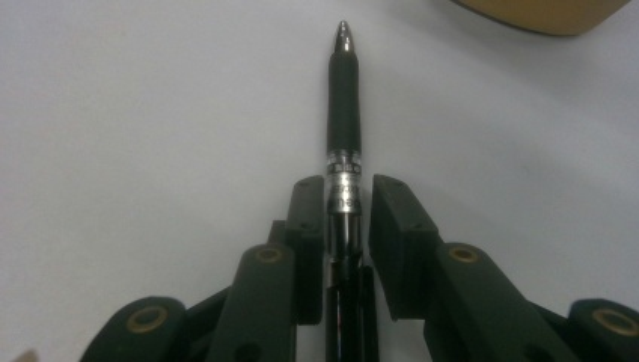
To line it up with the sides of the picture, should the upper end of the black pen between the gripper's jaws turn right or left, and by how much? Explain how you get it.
Ends: upper <344, 21>; lower <342, 361>
Result: 0°

